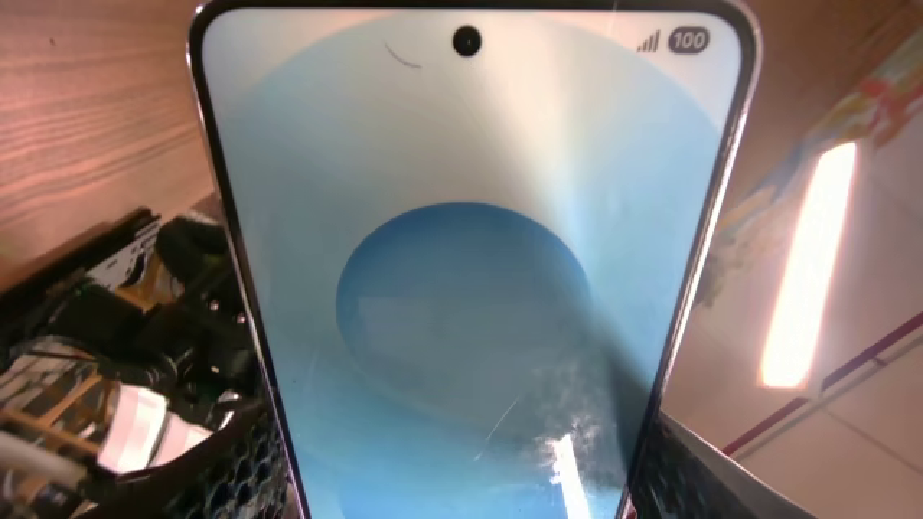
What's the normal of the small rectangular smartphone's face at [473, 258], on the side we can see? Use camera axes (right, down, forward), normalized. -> (-0.04, 0.43, -0.90)
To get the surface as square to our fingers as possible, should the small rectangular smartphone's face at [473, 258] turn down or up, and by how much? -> turn it down by 1°
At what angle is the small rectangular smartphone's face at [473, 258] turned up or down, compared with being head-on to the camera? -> down by 25°
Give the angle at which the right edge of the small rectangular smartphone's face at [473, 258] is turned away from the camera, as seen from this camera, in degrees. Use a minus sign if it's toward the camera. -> -1
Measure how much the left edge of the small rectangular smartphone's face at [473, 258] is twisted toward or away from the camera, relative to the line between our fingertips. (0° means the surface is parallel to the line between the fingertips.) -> away from the camera by 2°
